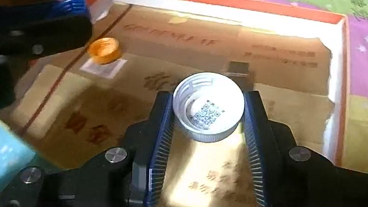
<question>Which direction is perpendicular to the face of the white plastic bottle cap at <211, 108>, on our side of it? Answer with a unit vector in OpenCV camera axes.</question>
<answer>[-0.17, -0.45, -0.88]</answer>
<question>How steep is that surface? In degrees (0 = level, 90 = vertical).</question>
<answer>10 deg</answer>
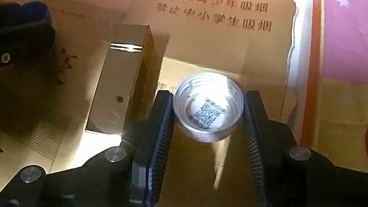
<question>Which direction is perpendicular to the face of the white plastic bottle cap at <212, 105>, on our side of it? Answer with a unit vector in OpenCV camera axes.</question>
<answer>[-0.24, -0.36, -0.90]</answer>
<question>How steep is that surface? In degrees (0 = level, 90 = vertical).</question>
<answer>12 deg</answer>
